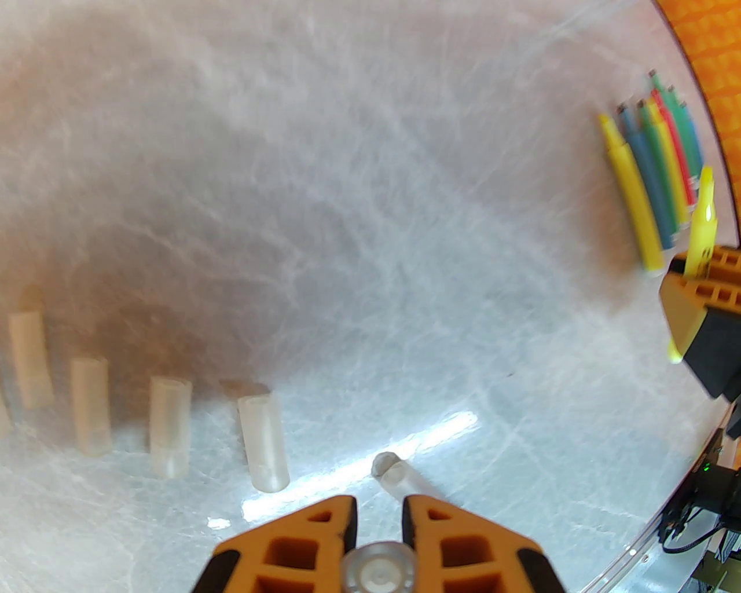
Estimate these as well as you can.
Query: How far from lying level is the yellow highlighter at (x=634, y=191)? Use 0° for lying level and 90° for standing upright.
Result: 0°.
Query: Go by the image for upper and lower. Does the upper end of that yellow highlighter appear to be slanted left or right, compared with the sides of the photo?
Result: Left.
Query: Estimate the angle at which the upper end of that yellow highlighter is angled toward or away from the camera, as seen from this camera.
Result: 10° toward.
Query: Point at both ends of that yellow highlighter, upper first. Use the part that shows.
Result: (x=602, y=114) and (x=656, y=272)
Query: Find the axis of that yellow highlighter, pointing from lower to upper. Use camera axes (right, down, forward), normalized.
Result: (-0.44, -0.88, -0.17)
